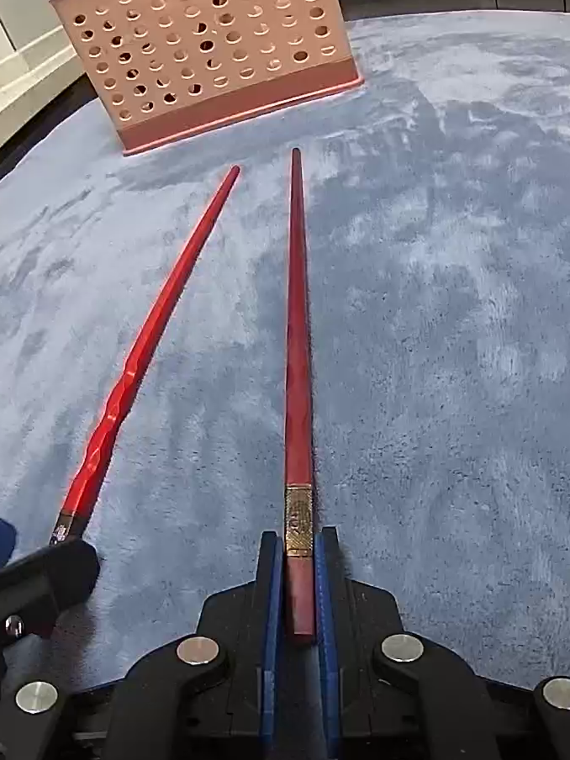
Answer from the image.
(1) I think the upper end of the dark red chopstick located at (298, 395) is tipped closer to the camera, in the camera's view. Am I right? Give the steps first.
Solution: Ends: upper (296, 149); lower (299, 641)
Axis, lower to upper (right, down, forward): (0.01, -0.74, 0.67)
Result: nope
